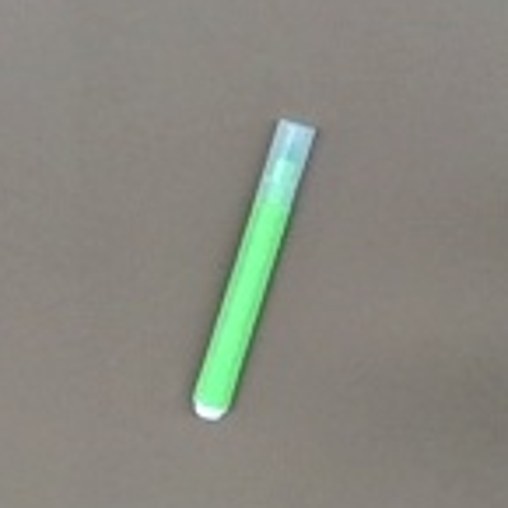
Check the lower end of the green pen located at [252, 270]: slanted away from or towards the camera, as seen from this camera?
Away from the camera

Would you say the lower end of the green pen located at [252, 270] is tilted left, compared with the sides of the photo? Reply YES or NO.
YES

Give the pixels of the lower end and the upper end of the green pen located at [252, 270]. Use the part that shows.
[206, 419] and [298, 122]

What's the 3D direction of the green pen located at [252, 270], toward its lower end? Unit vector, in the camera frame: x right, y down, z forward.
x=-0.29, y=0.93, z=0.21

